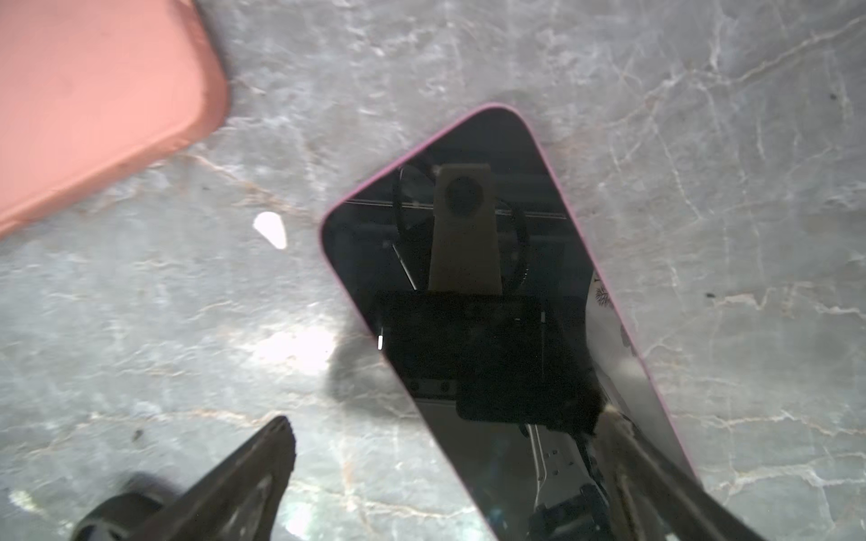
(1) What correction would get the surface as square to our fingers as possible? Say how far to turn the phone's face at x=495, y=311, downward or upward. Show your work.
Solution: Normal (right, down, forward): x=-0.08, y=0.18, z=-0.98
Fingers: x=0.02, y=-0.48, z=0.88
Result: turn it 18° down
